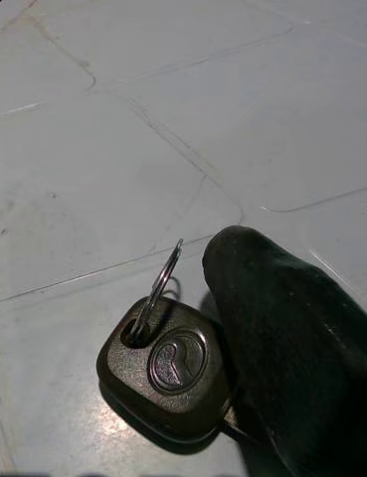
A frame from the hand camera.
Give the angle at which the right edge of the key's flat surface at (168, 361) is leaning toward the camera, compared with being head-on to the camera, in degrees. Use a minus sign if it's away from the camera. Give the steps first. Normal (right, down, forward): (0.04, -0.60, -0.80)
Result: -2
